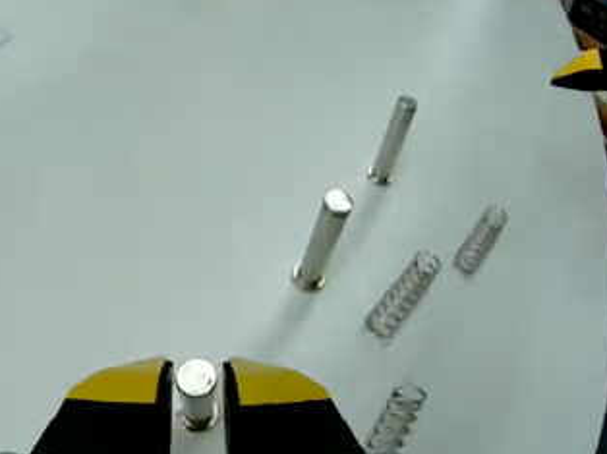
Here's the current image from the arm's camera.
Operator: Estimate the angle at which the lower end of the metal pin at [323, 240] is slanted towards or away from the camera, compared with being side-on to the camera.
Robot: 53 degrees away
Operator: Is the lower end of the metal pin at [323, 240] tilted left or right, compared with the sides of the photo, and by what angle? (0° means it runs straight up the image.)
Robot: 22 degrees left
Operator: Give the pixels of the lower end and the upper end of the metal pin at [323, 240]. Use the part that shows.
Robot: [302, 289] and [342, 190]
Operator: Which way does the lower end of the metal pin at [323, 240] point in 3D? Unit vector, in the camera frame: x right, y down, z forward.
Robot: [-0.20, 0.60, 0.77]
